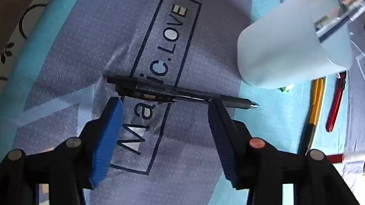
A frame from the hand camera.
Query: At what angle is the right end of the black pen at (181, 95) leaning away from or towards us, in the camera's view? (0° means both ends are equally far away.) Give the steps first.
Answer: Ends: right (258, 102); left (105, 83)
Axis, left to right (right, down, forward): [0.93, 0.11, 0.36]
Result: 24 degrees away
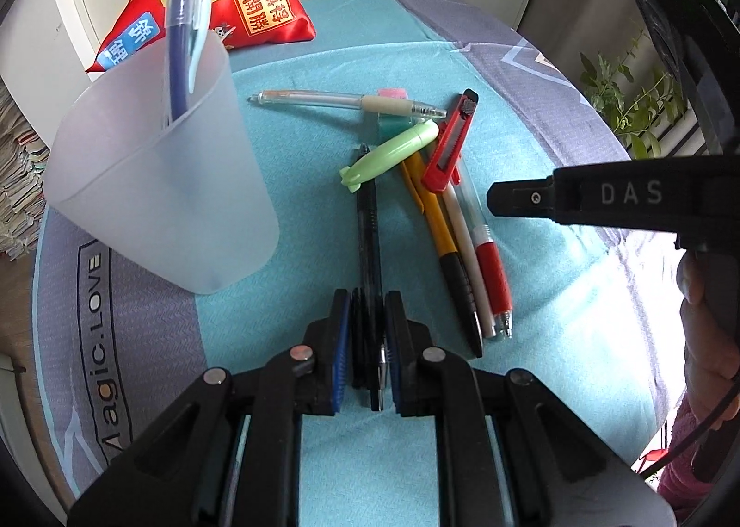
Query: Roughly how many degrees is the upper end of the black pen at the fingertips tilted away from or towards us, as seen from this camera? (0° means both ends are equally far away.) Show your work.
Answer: Ends: upper (366, 180); lower (377, 411)
Axis, lower to upper (right, down, forward): [-0.04, -0.93, 0.35]
Result: 17 degrees away
